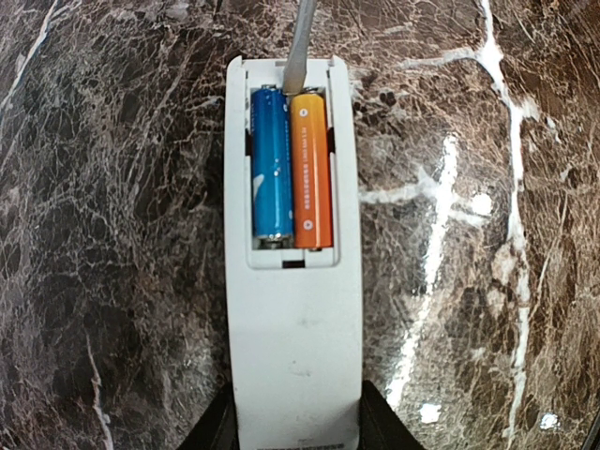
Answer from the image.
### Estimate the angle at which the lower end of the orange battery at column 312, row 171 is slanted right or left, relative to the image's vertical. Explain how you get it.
Ends: lower column 315, row 248; upper column 308, row 93
Result: 3° right.

